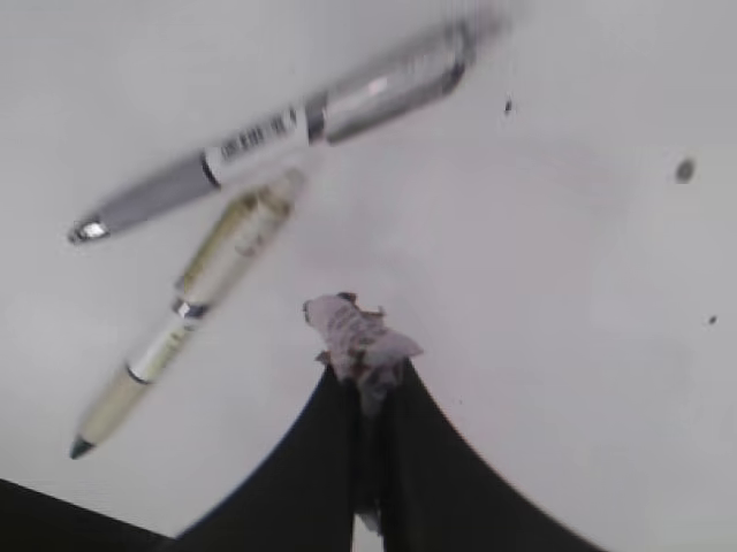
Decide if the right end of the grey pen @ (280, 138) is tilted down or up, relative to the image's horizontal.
up
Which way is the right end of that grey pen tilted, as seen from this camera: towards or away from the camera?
towards the camera
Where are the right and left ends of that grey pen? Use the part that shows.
(482, 42) and (68, 237)
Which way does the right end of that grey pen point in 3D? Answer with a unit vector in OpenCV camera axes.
[0.91, -0.37, -0.21]
